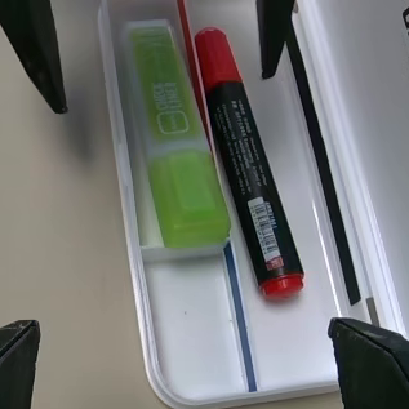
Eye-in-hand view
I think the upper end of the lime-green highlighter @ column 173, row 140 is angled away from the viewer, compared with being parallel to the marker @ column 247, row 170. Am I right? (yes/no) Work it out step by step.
Ends: upper column 145, row 17; lower column 197, row 249
Axis, lower to upper (right, down, forward): (-0.21, -0.82, 0.53)
Other ends: upper column 205, row 29; lower column 285, row 298
Other axis, lower to upper: (-0.25, -0.89, 0.39)
Result: Yes.
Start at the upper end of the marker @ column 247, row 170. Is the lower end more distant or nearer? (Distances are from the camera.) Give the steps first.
Ends: lower column 285, row 298; upper column 205, row 29
Axis, upper to lower (right, down, forward): (0.25, 0.89, -0.39)
Result: Nearer.
